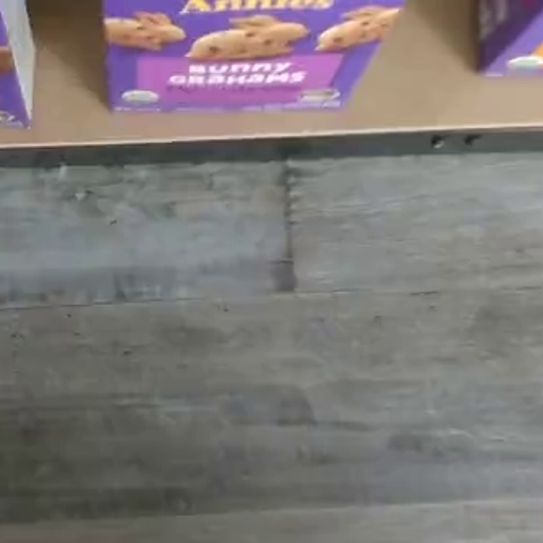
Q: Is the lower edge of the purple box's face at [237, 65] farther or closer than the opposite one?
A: farther
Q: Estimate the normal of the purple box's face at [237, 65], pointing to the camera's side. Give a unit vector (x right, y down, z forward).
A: x=0.02, y=0.98, z=-0.18
